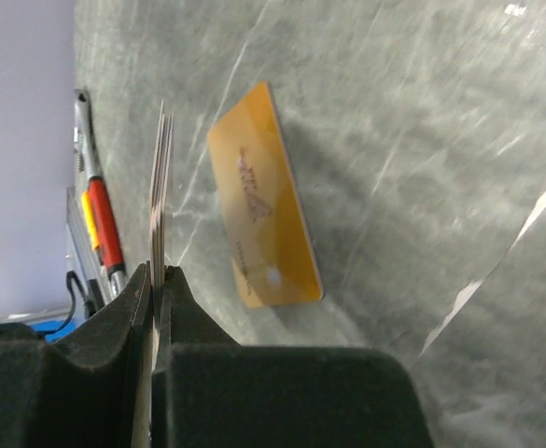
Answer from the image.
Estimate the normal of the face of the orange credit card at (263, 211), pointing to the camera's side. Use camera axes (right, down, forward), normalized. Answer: x=-0.81, y=0.11, z=-0.58
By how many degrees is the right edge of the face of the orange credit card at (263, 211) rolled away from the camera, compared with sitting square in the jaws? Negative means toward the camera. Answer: -66
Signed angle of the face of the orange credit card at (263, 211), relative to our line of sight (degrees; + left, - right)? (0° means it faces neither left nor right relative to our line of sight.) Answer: 55
